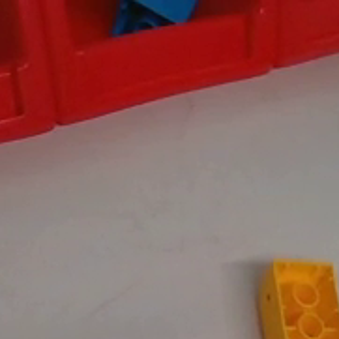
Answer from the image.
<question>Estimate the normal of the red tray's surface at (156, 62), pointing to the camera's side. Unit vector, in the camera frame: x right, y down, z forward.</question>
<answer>x=0.58, y=0.27, z=-0.77</answer>
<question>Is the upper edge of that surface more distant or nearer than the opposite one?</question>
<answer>Nearer.</answer>
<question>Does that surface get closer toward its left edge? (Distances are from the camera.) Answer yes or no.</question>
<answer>Yes.</answer>
